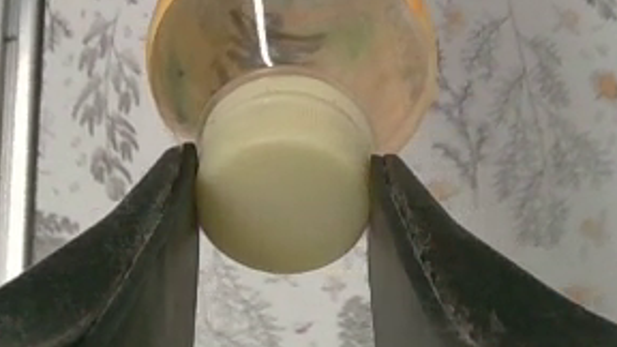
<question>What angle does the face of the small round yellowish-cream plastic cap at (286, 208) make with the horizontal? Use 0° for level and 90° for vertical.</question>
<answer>45°</answer>
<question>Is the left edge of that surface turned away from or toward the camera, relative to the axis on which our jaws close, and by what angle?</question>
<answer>2° toward</answer>
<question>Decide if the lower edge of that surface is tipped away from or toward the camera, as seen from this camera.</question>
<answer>Away</answer>
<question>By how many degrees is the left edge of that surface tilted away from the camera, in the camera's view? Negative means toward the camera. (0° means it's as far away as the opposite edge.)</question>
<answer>-2</answer>
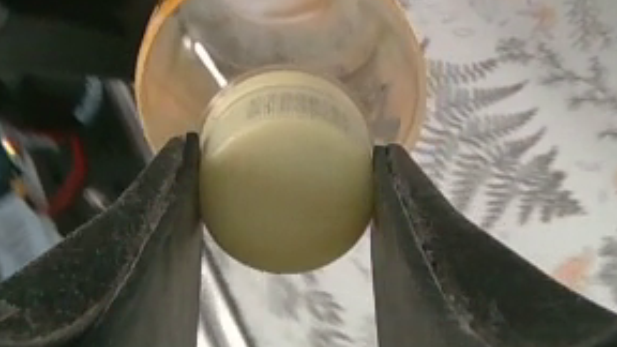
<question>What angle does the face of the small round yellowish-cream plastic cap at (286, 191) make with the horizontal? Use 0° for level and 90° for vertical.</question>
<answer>47°</answer>
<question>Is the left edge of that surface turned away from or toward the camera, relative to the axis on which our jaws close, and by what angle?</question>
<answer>4° toward</answer>
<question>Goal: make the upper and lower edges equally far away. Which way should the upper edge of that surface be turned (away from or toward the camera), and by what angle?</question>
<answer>Turn it 22° away from the camera</answer>
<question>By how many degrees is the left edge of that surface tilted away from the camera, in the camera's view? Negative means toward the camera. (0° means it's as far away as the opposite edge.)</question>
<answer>-3</answer>
